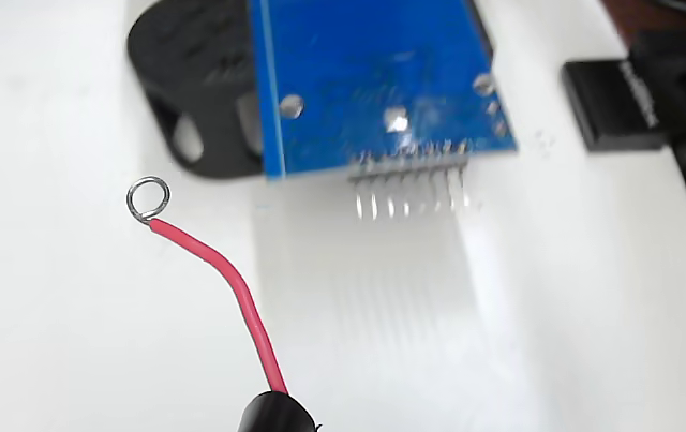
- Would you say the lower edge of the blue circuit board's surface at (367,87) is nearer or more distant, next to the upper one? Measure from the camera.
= nearer
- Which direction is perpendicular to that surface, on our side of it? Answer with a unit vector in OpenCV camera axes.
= x=-0.06, y=-0.50, z=-0.86
